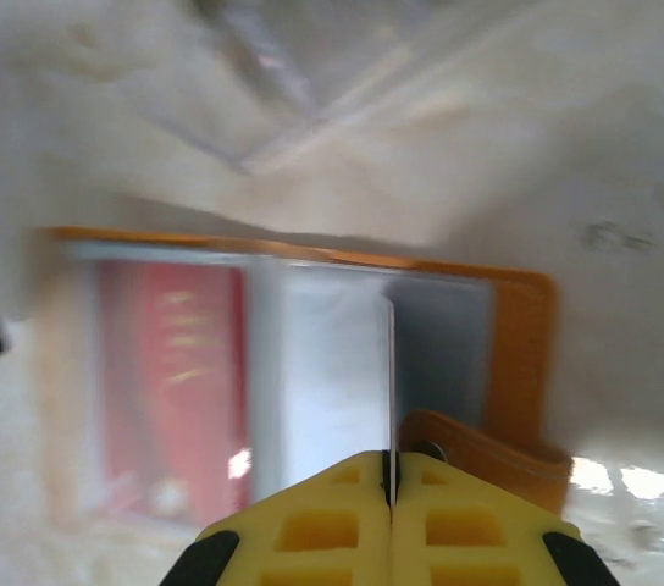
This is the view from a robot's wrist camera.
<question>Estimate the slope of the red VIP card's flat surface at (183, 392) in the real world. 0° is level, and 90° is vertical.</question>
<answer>1 deg.</answer>
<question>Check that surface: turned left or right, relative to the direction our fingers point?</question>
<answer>Left.</answer>
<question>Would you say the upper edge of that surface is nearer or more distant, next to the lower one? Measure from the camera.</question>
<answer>Nearer.</answer>
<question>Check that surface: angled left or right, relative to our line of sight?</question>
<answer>Left.</answer>
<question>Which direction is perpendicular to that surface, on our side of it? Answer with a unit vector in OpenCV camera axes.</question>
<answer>[-0.53, 0.13, -0.84]</answer>
